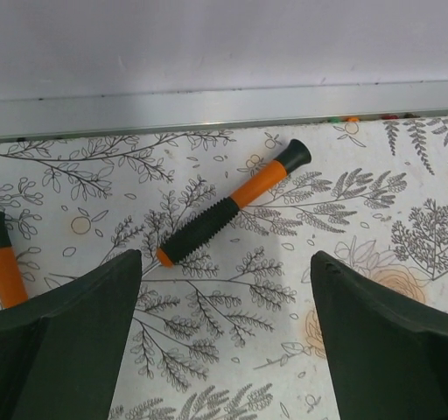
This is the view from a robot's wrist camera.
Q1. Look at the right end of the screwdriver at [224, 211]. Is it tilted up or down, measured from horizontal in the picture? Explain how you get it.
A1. Ends: right [306, 147]; left [141, 275]
Result: up

